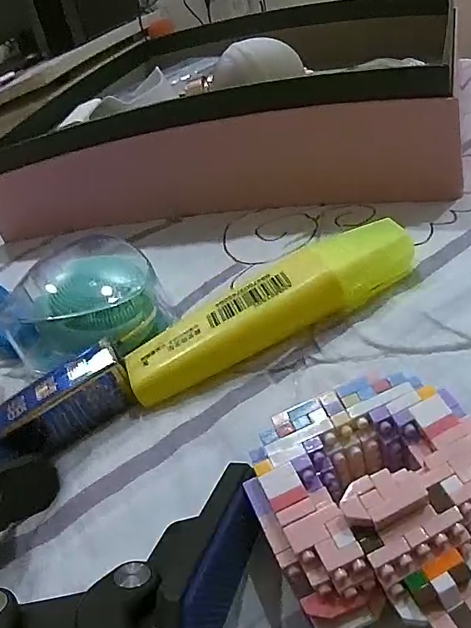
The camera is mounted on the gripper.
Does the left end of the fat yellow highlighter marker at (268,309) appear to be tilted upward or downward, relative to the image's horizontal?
Down
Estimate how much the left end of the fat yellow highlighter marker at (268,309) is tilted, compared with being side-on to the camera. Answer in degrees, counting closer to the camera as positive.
5
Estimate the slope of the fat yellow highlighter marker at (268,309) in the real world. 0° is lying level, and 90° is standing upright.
4°
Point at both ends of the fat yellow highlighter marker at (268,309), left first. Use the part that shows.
(131,389) and (408,235)
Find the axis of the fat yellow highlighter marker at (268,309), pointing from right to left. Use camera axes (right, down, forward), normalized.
x=-0.88, y=0.48, z=-0.02
